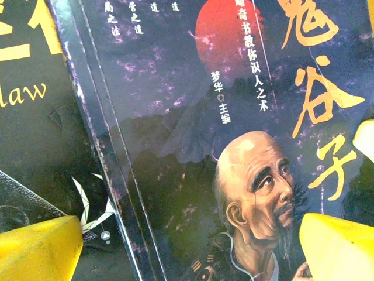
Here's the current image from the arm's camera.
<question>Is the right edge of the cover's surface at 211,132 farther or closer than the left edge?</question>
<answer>Farther</answer>
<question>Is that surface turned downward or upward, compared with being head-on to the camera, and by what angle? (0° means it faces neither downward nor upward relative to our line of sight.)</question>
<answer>Downward by 6°</answer>
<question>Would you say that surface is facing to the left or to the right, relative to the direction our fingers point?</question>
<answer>To the right</answer>
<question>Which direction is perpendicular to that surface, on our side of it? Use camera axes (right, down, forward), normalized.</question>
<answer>x=0.33, y=0.12, z=-0.94</answer>
